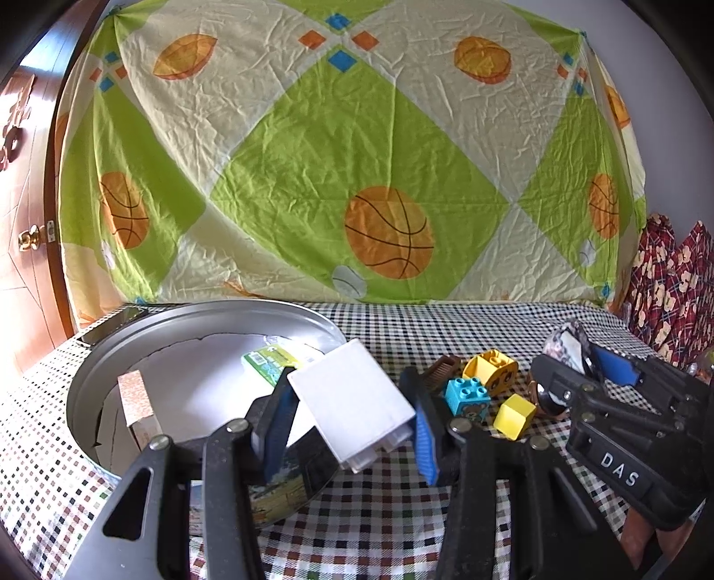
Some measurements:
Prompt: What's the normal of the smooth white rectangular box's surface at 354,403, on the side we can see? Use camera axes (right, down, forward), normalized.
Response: x=0.04, y=-0.67, z=-0.74

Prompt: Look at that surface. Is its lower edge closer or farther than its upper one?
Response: closer

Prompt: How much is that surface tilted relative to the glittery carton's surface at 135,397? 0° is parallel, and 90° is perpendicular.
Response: 29 degrees

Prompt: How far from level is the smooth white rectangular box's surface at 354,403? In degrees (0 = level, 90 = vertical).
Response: 30 degrees

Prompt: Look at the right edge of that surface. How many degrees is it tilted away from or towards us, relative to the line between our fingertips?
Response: 0 degrees

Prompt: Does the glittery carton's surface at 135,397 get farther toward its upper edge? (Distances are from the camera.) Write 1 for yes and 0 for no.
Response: 1

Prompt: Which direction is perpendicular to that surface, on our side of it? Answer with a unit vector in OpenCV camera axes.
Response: x=0.02, y=-0.95, z=-0.32

